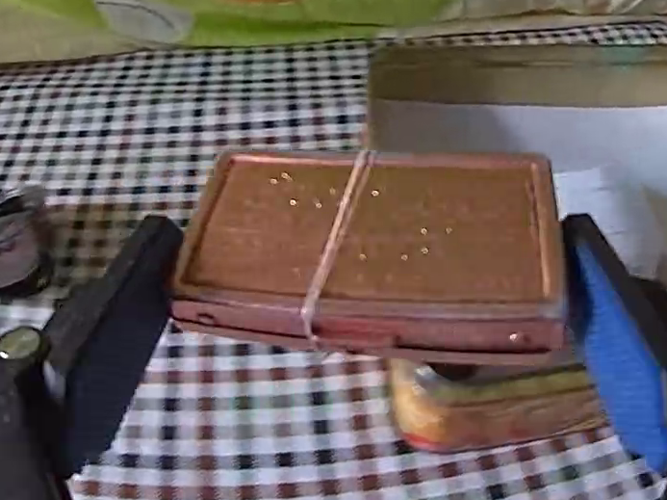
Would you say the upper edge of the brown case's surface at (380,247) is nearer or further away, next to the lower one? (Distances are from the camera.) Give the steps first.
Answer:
Normal (right, down, forward): (-0.14, -0.59, -0.79)
Result: further away
